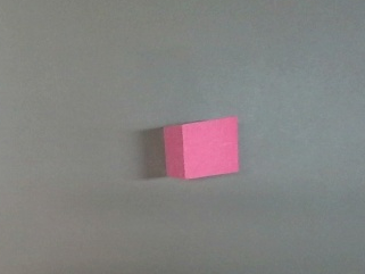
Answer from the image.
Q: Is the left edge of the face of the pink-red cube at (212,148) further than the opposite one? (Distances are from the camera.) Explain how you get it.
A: Normal (right, down, forward): [0.33, -0.02, -0.94]
Result: No.
